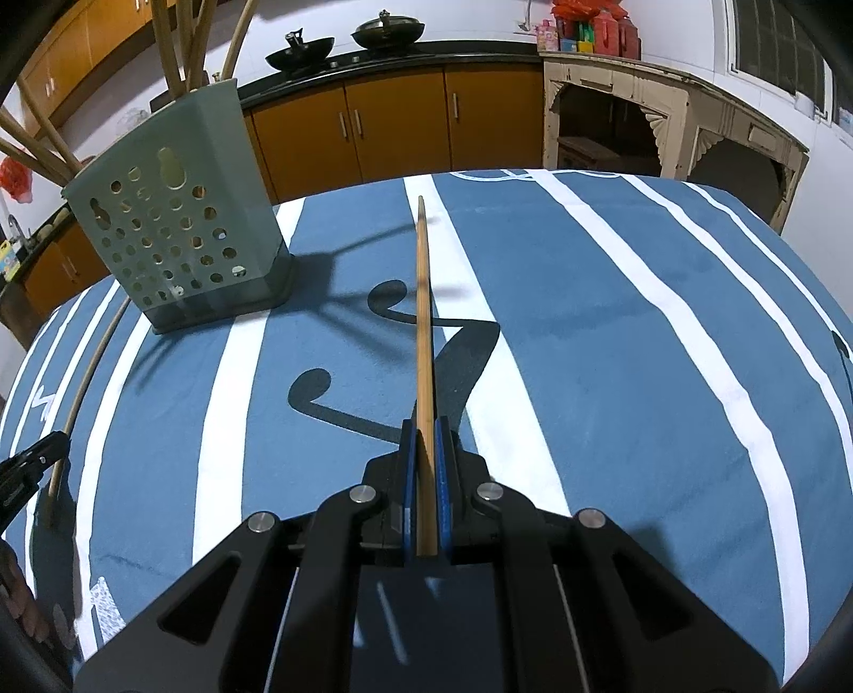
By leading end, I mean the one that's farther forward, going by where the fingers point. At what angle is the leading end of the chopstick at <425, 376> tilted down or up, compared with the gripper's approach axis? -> Up by 32 deg
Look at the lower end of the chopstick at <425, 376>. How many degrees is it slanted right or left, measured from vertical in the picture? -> Right by 1 deg
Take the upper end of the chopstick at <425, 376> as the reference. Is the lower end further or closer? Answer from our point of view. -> Closer
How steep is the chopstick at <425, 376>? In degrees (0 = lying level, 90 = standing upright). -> 3 deg
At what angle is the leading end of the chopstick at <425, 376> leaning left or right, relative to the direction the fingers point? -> Left by 1 deg
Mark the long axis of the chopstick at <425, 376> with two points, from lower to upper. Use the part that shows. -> <429, 555> and <421, 196>
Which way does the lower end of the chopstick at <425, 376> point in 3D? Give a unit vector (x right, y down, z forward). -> [0.02, 0.73, -0.69]
